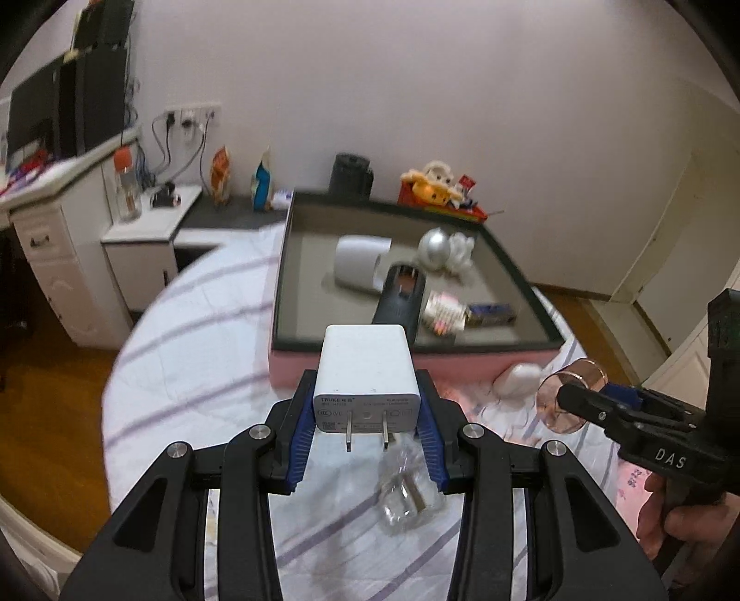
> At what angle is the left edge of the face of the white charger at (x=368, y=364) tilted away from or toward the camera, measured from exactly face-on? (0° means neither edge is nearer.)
Away by 4 degrees.
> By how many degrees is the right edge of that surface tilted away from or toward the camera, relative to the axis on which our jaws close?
Toward by 4 degrees.
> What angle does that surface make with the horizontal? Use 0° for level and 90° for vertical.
20 degrees.
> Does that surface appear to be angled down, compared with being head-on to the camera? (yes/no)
No.
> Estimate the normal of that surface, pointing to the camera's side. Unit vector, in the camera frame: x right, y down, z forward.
[-0.05, -0.84, -0.54]
